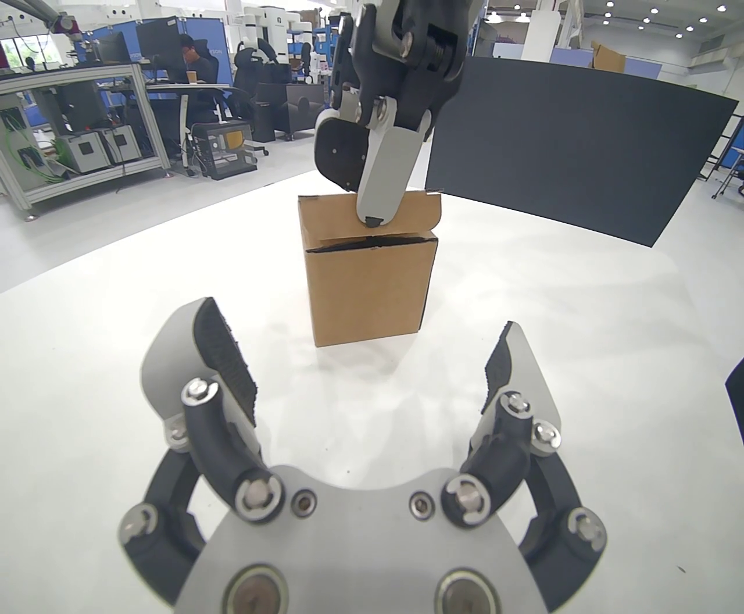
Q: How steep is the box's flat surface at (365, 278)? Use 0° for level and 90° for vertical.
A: 84 degrees
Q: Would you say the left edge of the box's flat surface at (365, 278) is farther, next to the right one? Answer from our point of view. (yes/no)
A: No
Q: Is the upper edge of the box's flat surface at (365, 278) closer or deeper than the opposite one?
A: Closer
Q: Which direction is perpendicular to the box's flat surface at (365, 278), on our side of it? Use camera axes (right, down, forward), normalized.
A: [0.23, 0.56, -0.80]
